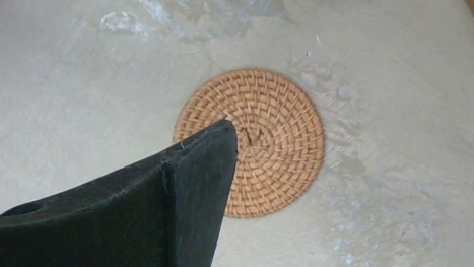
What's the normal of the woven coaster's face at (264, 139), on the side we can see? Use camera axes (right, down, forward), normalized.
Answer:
[-0.03, 0.09, -0.99]
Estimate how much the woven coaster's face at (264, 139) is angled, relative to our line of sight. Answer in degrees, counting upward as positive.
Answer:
-6
